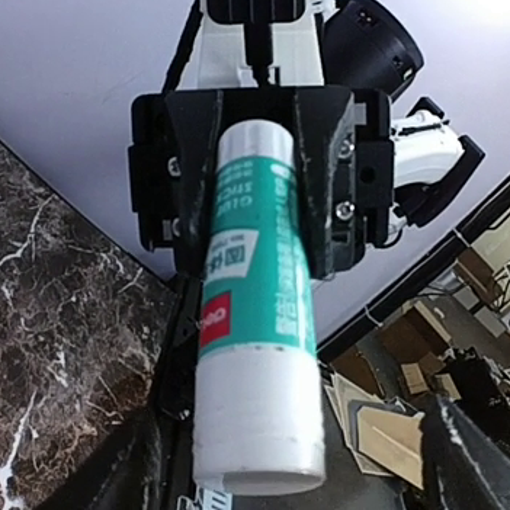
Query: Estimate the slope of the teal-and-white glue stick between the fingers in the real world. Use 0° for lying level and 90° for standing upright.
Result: 17°
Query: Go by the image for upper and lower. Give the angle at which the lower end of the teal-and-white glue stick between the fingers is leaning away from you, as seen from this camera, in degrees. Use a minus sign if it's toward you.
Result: -36
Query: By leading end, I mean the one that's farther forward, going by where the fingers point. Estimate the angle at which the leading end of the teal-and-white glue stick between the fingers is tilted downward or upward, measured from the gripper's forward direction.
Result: Upward by 19°
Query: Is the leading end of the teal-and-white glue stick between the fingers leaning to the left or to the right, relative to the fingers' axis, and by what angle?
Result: To the left by 3°
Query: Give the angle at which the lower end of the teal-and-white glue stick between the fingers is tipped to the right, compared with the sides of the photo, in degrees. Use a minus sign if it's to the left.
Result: 1
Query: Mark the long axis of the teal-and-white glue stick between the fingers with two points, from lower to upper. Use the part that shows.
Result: (261, 495) and (252, 119)
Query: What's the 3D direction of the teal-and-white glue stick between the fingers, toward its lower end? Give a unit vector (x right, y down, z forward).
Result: x=0.01, y=0.80, z=-0.60
